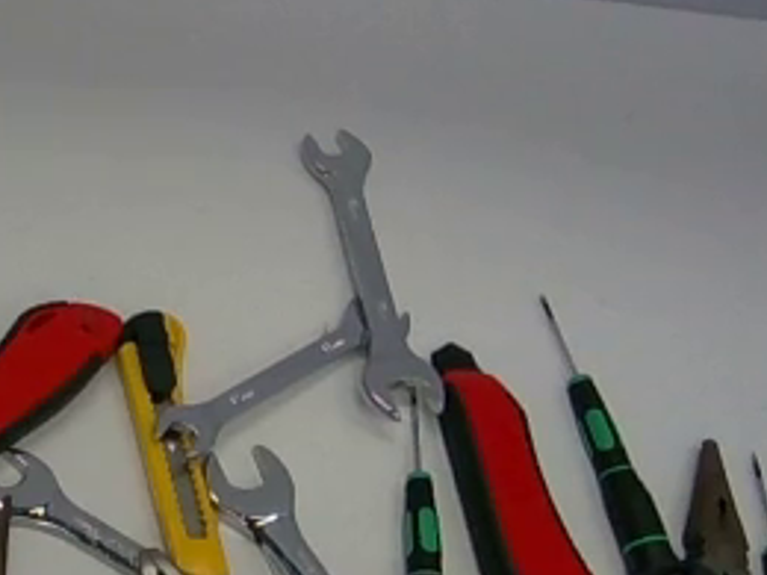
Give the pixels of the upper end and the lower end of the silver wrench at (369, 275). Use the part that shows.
(328, 128) and (408, 419)
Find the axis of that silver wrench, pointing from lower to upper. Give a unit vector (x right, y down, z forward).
x=-0.23, y=-0.76, z=0.60
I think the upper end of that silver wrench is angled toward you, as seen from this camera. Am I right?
No
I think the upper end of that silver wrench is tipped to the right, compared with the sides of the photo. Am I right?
No
